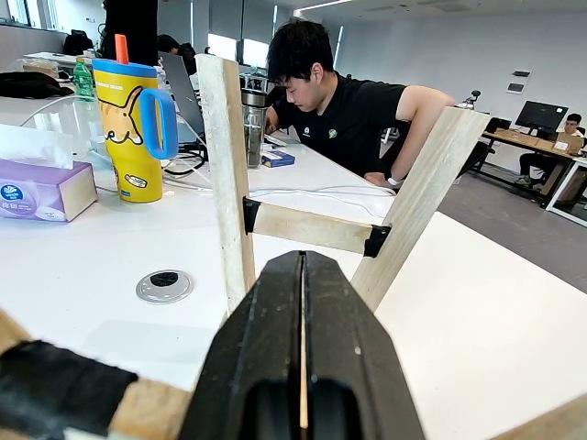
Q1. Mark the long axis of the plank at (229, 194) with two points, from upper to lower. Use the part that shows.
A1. (215, 55) and (241, 311)

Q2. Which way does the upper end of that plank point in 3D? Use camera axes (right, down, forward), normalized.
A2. x=-0.01, y=-0.95, z=-0.30

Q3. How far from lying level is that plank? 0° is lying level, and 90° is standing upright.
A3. 76°

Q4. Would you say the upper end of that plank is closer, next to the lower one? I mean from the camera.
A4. Yep

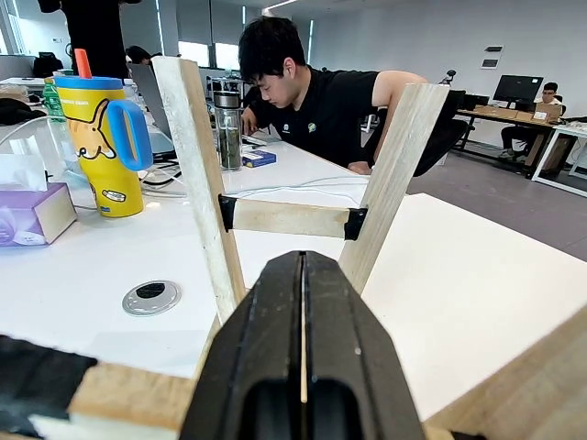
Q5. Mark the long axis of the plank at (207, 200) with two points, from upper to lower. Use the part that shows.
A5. (173, 56) and (234, 319)

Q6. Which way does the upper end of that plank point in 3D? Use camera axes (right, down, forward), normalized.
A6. x=-0.08, y=-0.92, z=-0.37

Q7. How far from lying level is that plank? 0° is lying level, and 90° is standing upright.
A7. 80°

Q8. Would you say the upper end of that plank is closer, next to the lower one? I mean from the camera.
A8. Yep

